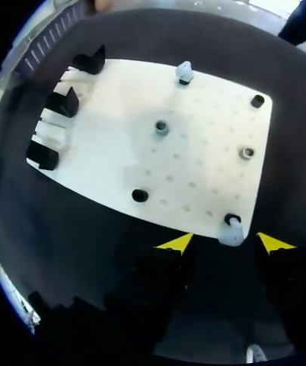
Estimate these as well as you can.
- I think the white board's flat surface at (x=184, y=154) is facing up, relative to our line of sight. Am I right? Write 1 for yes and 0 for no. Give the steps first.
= Normal (right, down, forward): [-0.22, -0.07, -0.97]
Result: 1
